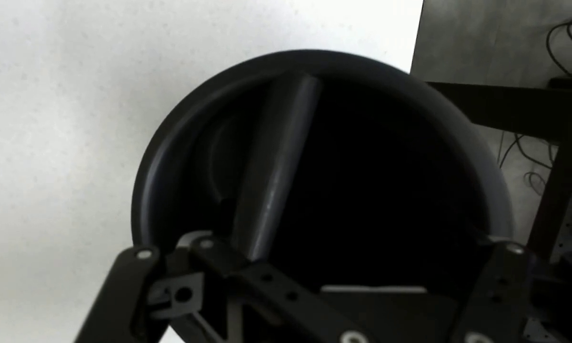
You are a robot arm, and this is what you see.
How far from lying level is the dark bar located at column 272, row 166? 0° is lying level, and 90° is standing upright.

6°.

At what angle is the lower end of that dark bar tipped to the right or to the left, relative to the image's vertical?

Left by 16°.

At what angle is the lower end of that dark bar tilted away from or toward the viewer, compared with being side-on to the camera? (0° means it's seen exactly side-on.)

Away by 7°.

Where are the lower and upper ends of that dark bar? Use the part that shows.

column 246, row 259 and column 298, row 71

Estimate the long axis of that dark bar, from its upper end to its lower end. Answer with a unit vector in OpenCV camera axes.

x=-0.27, y=0.96, z=0.12

